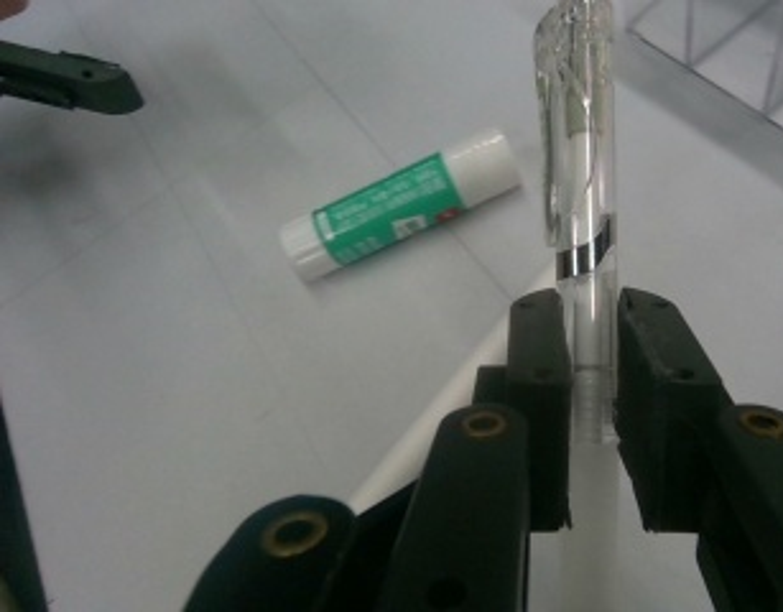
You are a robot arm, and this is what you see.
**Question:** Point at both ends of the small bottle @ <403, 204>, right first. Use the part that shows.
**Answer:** <511, 153> and <289, 258>

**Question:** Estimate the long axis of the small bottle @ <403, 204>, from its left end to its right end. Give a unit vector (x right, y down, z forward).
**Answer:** x=0.87, y=-0.42, z=-0.25

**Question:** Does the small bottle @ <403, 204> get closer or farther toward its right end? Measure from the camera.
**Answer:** closer

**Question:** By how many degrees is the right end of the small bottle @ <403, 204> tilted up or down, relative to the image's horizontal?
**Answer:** up by 25 degrees

